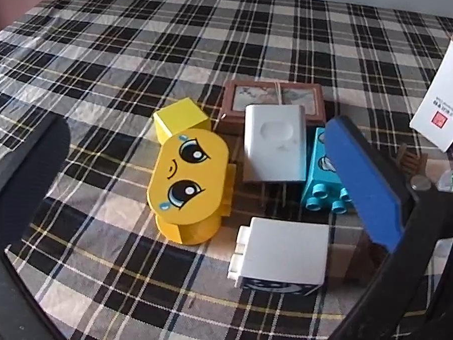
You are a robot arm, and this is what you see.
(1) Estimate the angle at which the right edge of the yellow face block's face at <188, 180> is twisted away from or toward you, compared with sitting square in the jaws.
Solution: 4 degrees toward
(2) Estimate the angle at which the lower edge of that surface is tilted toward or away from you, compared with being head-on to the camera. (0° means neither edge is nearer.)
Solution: 31 degrees toward
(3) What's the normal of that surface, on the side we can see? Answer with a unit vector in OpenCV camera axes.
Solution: x=0.02, y=-0.54, z=-0.84
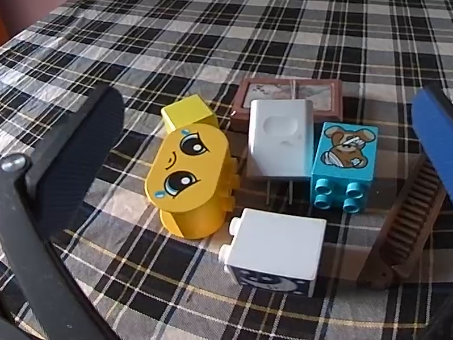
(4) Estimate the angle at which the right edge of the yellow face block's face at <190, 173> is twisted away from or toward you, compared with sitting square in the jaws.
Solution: 4 degrees toward
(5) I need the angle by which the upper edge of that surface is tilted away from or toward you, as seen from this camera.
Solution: 37 degrees away
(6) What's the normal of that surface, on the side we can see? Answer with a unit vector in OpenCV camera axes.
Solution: x=-0.13, y=-0.59, z=-0.79
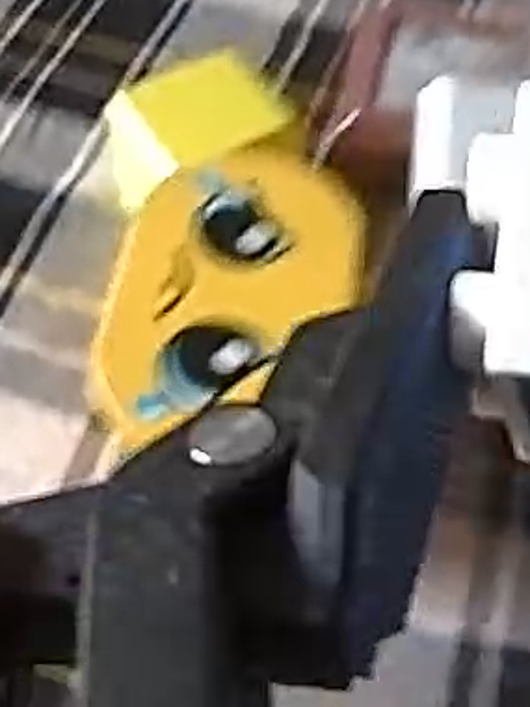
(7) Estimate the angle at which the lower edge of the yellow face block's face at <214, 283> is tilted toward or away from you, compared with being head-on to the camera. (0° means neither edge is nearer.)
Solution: 39 degrees toward
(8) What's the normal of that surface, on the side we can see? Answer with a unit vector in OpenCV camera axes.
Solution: x=-0.06, y=-0.57, z=-0.82
